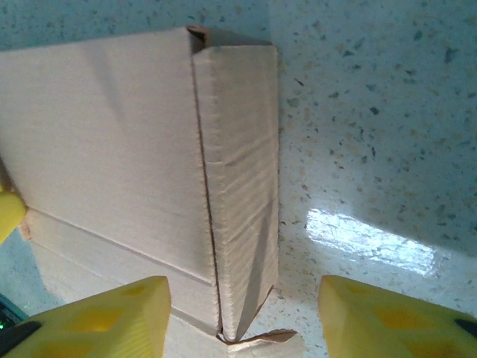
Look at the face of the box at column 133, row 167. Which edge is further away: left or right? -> left
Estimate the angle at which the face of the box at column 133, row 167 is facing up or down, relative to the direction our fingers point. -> up by 2°
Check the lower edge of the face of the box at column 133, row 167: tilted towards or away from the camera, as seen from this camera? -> away
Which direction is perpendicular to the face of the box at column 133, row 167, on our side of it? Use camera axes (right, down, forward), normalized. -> x=-0.52, y=0.35, z=-0.78
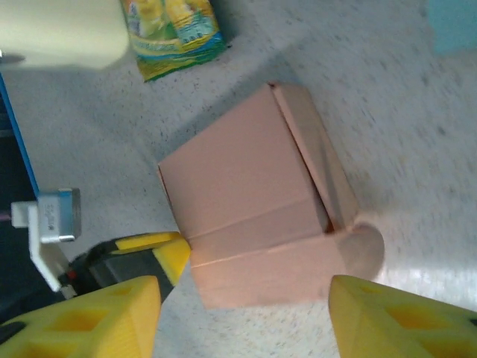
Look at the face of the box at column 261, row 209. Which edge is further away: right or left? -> left
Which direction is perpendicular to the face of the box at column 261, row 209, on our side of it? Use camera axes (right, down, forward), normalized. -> x=-0.65, y=0.14, z=-0.75
